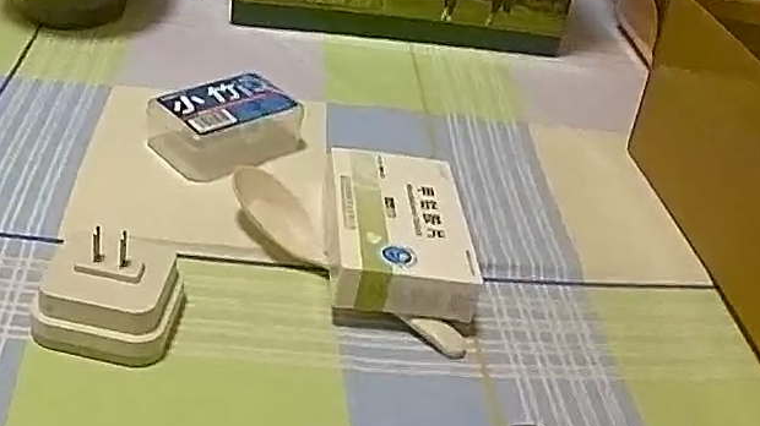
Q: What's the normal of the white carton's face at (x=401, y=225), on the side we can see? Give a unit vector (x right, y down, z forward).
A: x=0.20, y=-0.83, z=-0.52
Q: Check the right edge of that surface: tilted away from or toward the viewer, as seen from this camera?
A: away
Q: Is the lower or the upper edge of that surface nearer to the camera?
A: lower
